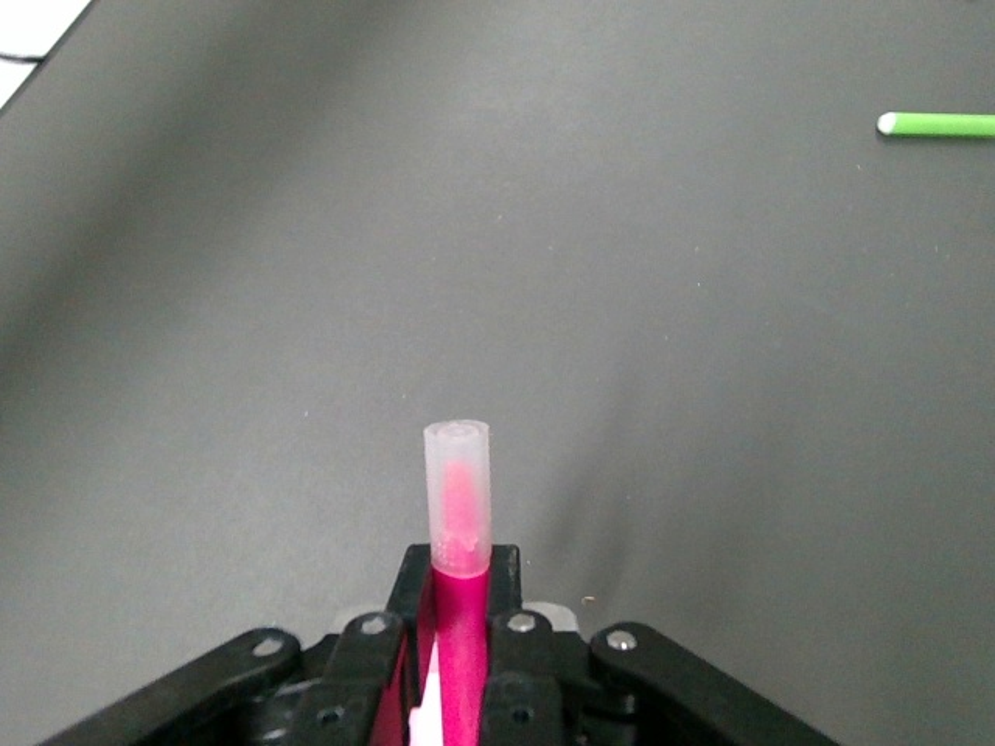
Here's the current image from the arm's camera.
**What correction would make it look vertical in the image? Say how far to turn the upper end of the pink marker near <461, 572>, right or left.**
Turn it 2° right.

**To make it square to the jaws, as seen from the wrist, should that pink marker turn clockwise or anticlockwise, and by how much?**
0°.

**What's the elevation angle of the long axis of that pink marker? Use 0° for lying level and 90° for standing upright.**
22°.

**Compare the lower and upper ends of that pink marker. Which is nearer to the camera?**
Upper.

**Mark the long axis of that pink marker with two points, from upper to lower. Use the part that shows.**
<455, 421> and <467, 745>

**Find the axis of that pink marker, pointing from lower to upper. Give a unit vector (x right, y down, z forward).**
(-0.02, -0.99, -0.14)

